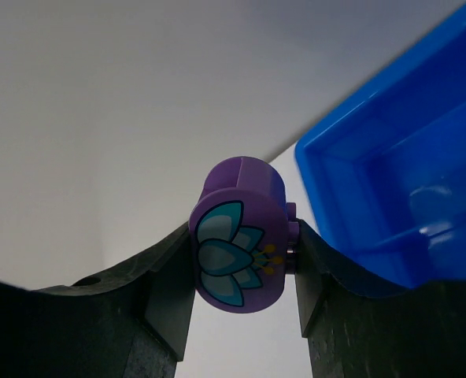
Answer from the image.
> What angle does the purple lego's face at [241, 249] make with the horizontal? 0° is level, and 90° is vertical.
57 deg
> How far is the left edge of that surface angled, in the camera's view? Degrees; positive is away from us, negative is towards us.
4
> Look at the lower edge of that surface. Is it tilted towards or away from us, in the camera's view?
Away from us
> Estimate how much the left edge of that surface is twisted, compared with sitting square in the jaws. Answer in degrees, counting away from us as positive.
0
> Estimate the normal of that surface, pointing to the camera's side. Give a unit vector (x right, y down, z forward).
[-0.08, 0.41, -0.91]
